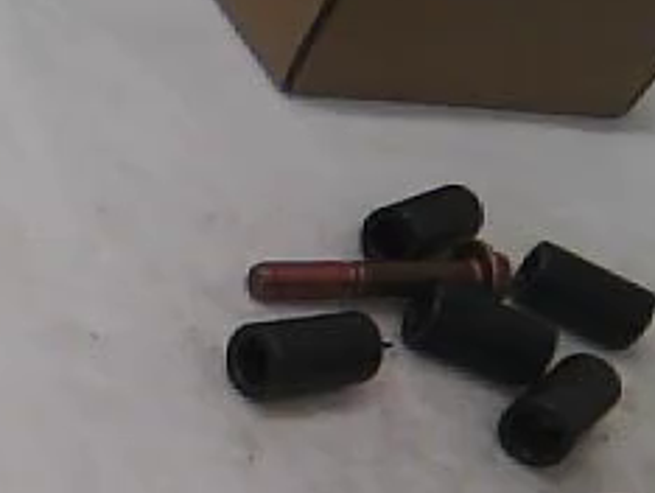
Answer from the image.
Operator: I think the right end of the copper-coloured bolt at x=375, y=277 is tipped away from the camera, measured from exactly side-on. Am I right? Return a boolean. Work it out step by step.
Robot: Ends: right x=510, y=265; left x=247, y=288
Axis, left to right (right, down, forward): x=0.82, y=-0.05, z=0.58
Result: True
